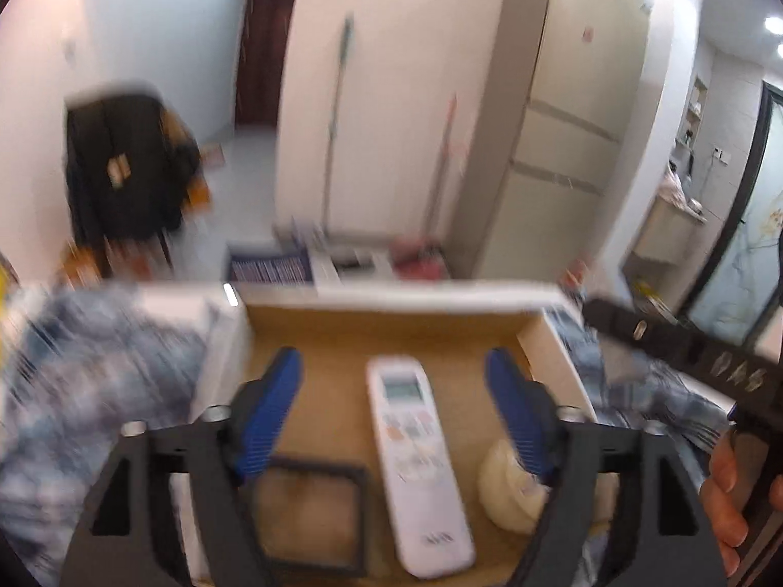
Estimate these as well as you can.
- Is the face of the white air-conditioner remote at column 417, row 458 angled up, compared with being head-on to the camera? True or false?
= True.
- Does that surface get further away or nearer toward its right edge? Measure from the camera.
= Further away.
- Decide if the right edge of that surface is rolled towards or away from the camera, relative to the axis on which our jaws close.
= Away.
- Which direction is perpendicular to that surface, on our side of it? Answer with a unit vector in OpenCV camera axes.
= x=0.19, y=-0.71, z=-0.68
